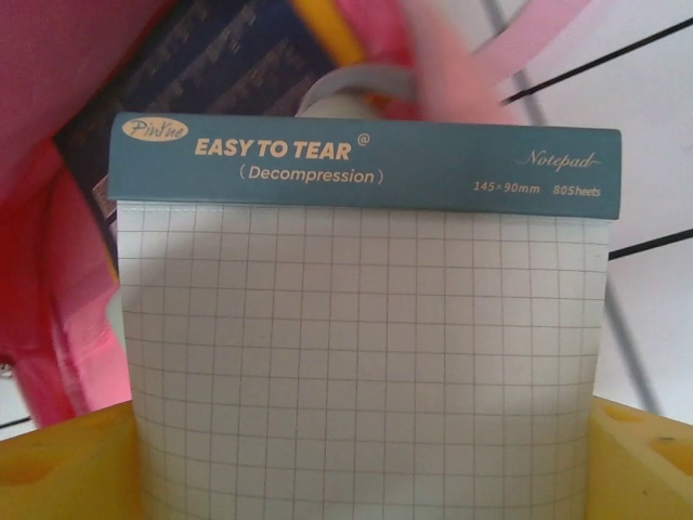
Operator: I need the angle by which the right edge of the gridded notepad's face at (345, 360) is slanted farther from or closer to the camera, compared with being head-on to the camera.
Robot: closer by 3 deg
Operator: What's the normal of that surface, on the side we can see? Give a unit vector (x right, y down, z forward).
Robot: [-0.04, -0.04, -1.00]
